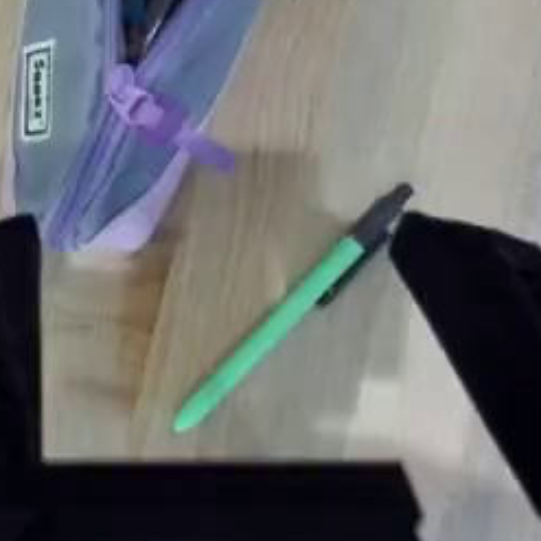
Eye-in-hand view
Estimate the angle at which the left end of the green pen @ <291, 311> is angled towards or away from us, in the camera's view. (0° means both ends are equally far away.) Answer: 3 degrees towards
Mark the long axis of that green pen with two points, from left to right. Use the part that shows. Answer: <174, 428> and <413, 189>
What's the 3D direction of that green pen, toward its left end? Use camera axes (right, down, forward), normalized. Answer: [-0.69, 0.72, -0.07]
